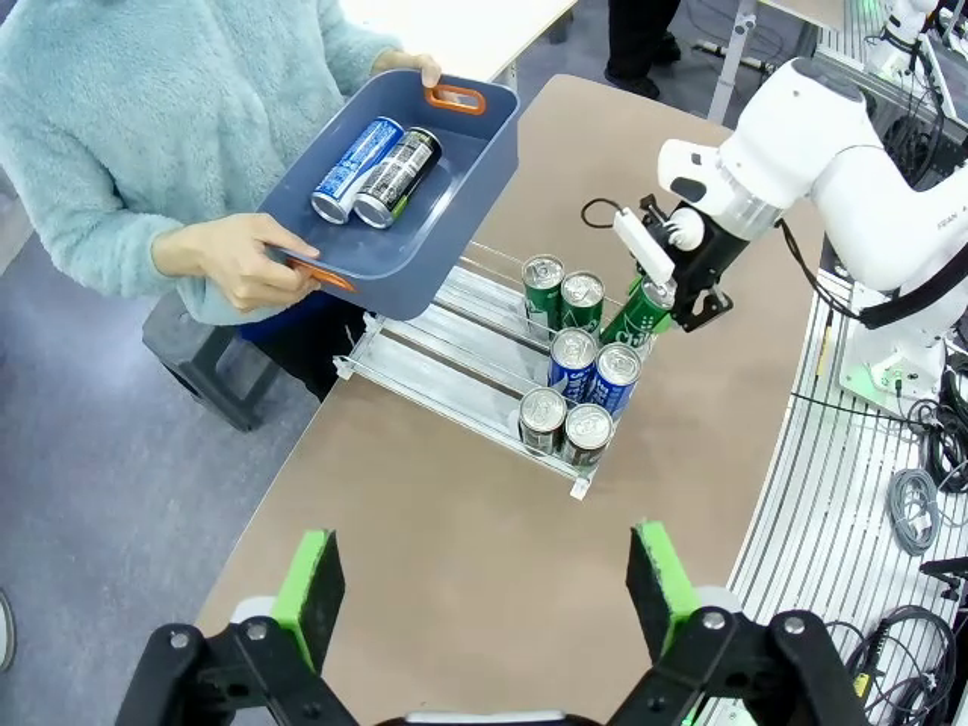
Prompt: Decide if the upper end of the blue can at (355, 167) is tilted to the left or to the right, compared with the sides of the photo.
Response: Right.

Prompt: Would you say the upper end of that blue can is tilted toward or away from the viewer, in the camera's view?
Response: Away.

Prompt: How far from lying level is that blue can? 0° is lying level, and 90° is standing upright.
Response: 6 degrees.

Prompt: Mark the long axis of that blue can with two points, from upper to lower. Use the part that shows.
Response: (391, 119) and (321, 216)

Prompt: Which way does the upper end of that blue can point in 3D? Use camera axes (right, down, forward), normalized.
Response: [0.45, -0.86, 0.23]

